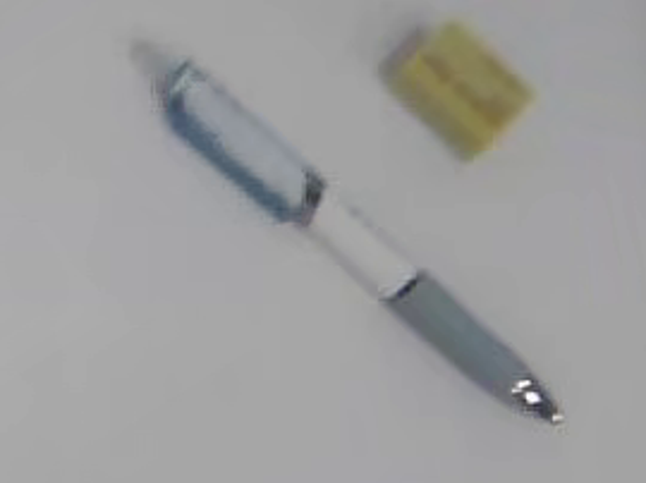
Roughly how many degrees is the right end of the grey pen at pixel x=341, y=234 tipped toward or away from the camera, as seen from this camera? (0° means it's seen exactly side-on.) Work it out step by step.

Ends: right x=560, y=422; left x=131, y=51
Axis, left to right (right, down, forward): [0.74, 0.66, 0.08]
Result: 5 deg away from the camera

